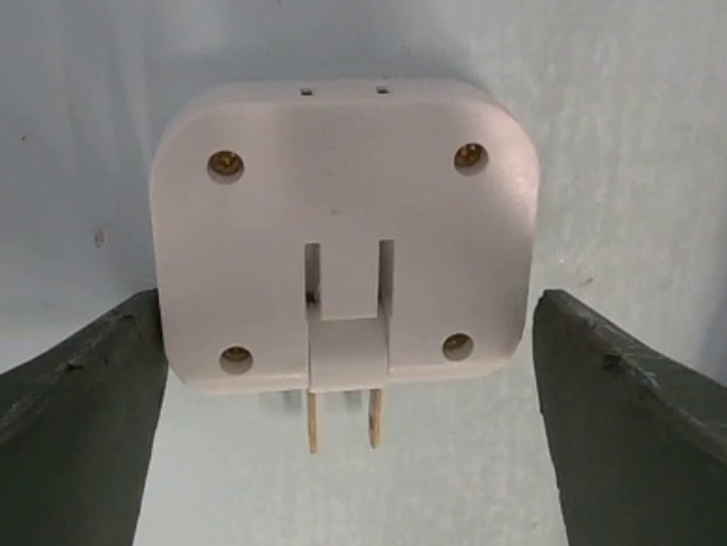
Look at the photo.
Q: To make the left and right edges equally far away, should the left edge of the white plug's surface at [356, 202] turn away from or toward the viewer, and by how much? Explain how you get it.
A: Normal (right, down, forward): [0.12, 0.45, -0.89]
Result: turn it away from the viewer by 7°
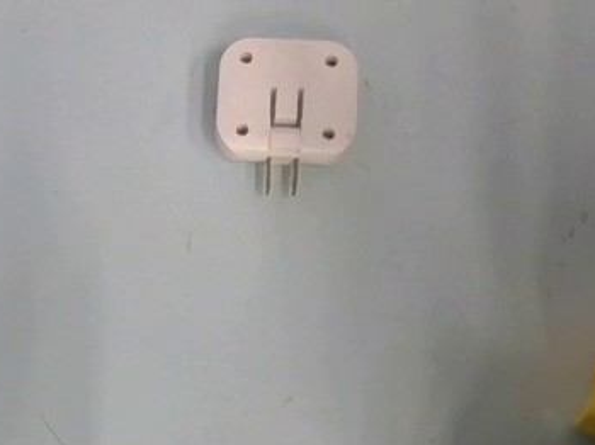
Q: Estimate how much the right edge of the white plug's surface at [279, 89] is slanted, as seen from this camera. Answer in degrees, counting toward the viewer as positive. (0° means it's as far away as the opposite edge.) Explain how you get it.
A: Normal (right, down, forward): [0.14, -0.32, -0.94]
Result: -7
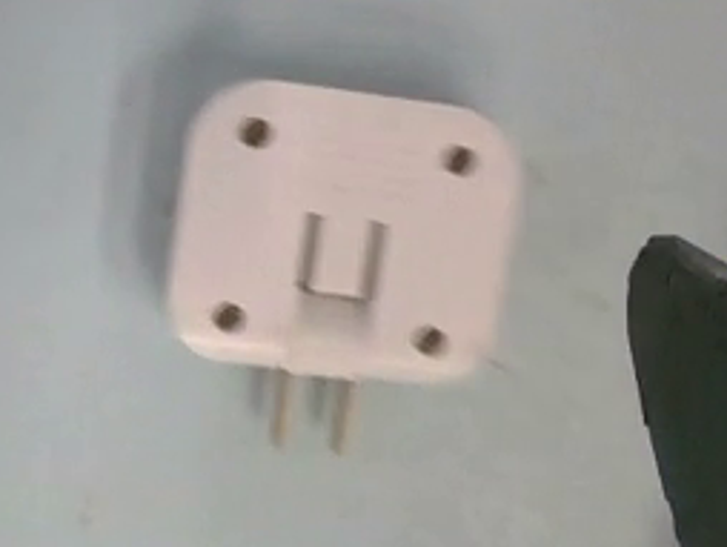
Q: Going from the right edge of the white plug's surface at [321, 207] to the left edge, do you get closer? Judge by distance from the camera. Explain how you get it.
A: Normal (right, down, forward): [0.17, 0.24, -0.96]
Result: yes
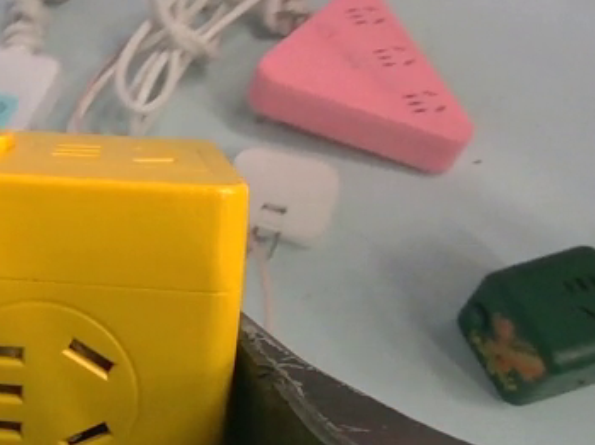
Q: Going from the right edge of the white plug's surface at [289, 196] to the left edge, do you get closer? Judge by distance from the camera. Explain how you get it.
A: Normal (right, down, forward): [0.14, -0.49, -0.86]
Result: yes
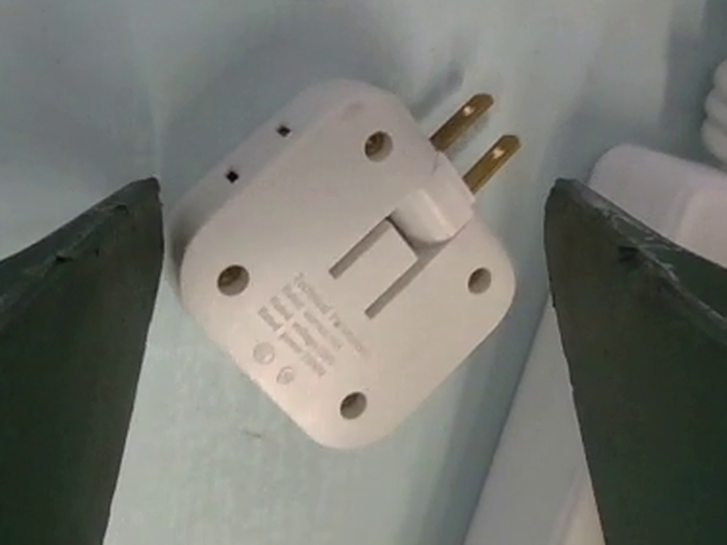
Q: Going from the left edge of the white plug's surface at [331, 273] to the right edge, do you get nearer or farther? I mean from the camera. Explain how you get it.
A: Normal (right, down, forward): [0.39, 0.34, -0.85]
Result: farther
